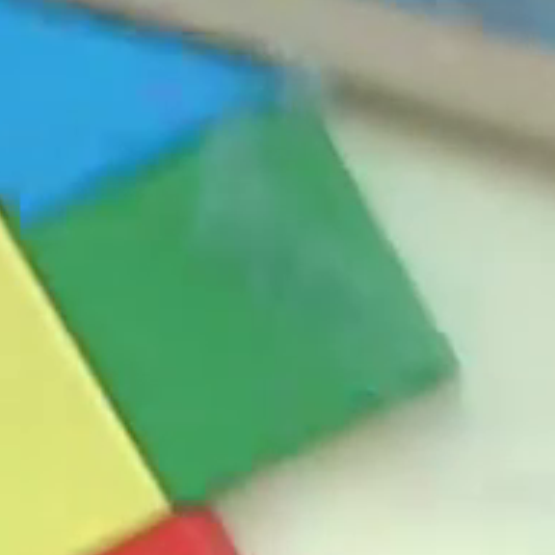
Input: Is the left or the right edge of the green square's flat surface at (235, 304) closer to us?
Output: Right.
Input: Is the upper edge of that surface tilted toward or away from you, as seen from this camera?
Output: Away.
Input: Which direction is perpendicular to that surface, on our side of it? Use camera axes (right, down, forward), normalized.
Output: x=-0.26, y=-0.16, z=-0.95
